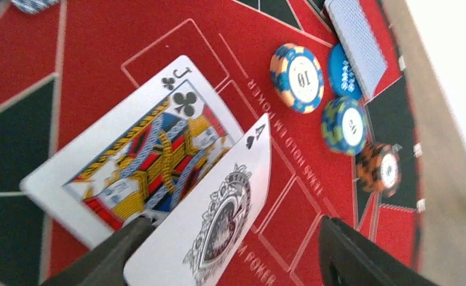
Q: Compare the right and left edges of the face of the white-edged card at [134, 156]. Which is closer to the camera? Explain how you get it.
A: Normal (right, down, forward): [0.60, -0.06, -0.80]
Result: left
